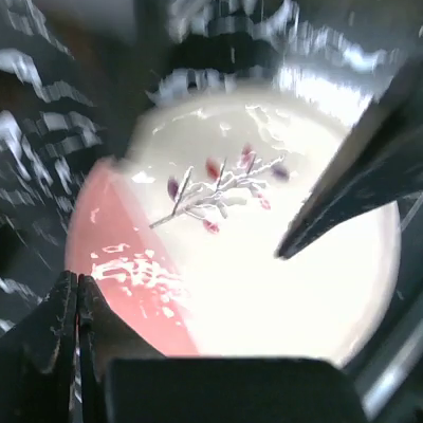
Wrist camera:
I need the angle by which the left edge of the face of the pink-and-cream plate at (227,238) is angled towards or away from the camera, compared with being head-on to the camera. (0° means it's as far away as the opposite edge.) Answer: towards the camera by 2 degrees
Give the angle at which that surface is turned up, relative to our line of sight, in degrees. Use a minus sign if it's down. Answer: -9
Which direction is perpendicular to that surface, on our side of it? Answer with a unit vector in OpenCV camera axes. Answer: (0.01, 0.09, -1.00)
